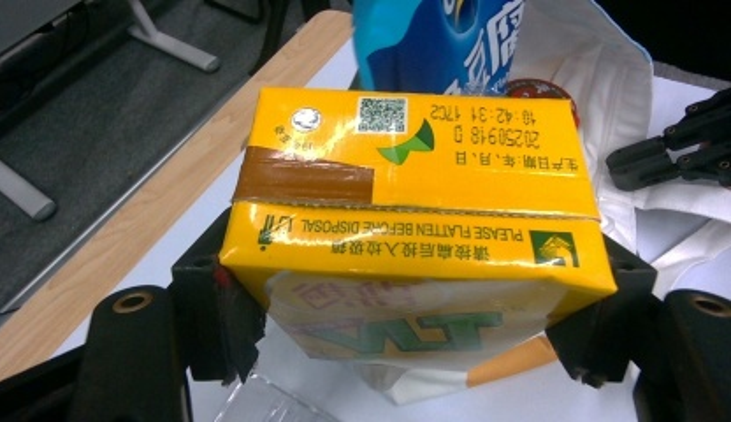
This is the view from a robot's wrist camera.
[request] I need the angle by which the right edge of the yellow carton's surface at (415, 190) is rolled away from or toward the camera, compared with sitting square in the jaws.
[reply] 1 degree toward
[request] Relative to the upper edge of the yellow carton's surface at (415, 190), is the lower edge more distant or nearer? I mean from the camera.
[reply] nearer
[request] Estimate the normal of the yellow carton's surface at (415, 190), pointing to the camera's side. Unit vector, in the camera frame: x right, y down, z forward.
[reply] x=-0.01, y=-0.42, z=-0.91
